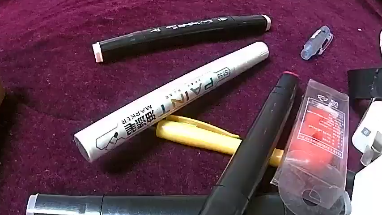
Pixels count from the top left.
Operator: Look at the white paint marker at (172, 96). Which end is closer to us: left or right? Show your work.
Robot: Ends: right (268, 47); left (79, 150)
Axis, left to right (right, down, forward): (0.70, -0.42, 0.57)
Result: left
